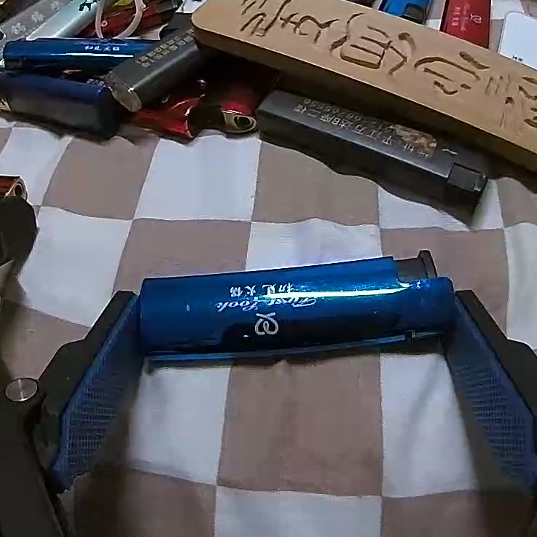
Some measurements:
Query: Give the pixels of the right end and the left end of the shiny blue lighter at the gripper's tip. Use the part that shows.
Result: (x=453, y=289) and (x=137, y=323)
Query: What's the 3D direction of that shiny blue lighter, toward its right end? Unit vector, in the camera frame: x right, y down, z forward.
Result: (0.99, -0.11, -0.09)
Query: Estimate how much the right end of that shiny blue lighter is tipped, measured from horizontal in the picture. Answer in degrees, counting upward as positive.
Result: 6
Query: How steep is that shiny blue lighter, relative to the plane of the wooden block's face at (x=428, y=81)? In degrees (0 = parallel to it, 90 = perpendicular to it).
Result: 4°
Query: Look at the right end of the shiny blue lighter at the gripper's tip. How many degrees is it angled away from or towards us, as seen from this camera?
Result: 3° towards
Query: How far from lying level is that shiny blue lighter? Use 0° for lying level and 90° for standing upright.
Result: 0°
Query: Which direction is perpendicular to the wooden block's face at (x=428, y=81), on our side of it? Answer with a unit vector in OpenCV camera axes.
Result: (-0.07, -0.38, -0.92)
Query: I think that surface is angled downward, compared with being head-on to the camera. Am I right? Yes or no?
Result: No
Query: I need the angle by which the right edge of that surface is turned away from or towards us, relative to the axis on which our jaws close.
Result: 1° towards
